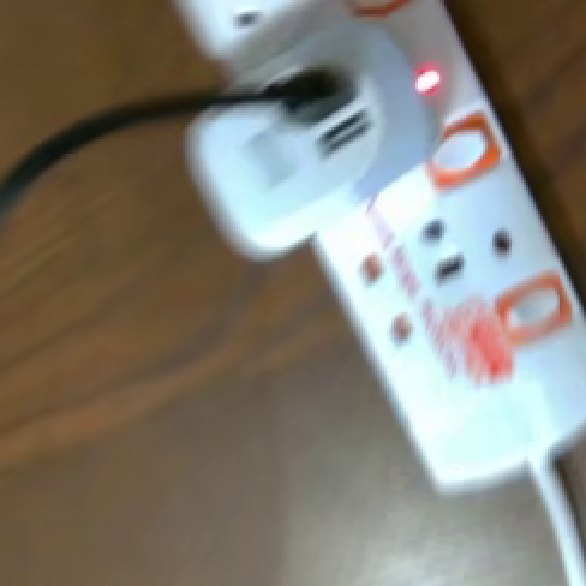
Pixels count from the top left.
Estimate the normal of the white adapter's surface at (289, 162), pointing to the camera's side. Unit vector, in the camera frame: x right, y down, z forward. [-0.25, 0.23, -0.94]
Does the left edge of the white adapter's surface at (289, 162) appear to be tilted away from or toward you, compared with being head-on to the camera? Away from me.
